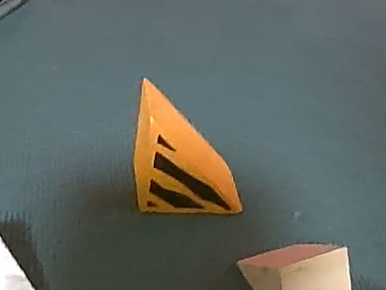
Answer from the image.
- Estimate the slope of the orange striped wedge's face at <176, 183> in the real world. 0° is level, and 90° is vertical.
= 89 degrees.
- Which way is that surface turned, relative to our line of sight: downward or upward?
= Downward.
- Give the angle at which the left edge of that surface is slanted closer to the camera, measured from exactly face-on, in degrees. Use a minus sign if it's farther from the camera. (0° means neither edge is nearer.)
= 12
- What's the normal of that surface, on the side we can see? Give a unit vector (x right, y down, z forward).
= (0.18, 0.58, -0.79)
